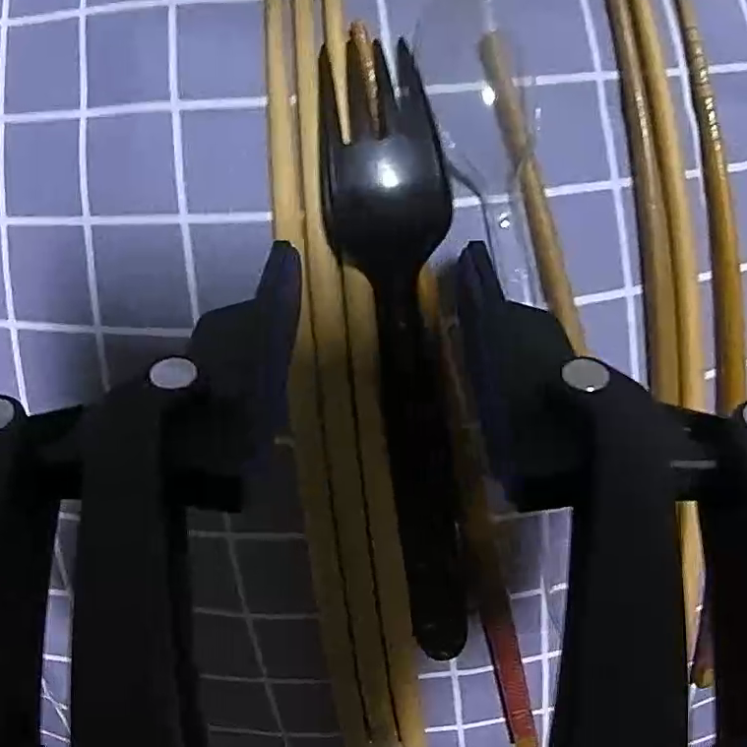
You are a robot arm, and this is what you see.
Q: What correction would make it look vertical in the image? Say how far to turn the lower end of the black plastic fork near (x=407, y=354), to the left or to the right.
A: turn it 7 degrees left
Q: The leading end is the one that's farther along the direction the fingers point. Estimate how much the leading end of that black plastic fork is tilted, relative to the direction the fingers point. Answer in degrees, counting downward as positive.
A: -70
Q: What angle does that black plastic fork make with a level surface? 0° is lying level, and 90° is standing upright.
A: 6 degrees
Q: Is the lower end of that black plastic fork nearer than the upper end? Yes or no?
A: no
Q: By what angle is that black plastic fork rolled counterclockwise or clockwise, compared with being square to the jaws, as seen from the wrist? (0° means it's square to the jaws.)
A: 7 degrees CCW
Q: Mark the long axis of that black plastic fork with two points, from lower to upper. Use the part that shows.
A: (x=442, y=660) and (x=371, y=40)
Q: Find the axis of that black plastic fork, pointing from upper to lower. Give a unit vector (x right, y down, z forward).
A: (0.12, 0.94, 0.33)
